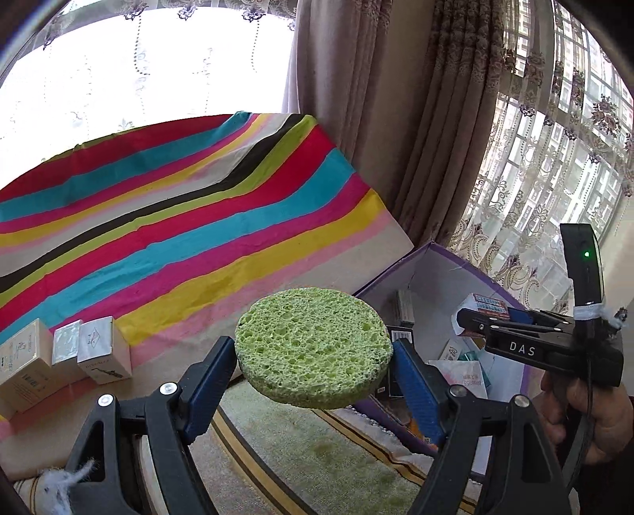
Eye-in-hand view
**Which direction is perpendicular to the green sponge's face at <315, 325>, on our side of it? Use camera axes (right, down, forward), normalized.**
[0.08, -0.82, -0.57]

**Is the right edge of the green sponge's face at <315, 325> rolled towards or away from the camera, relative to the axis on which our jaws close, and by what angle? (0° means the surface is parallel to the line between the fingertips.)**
4° away

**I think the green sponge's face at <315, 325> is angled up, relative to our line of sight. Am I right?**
yes

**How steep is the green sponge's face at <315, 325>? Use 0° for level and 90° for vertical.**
4°

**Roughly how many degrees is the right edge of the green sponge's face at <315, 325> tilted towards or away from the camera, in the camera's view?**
6° away

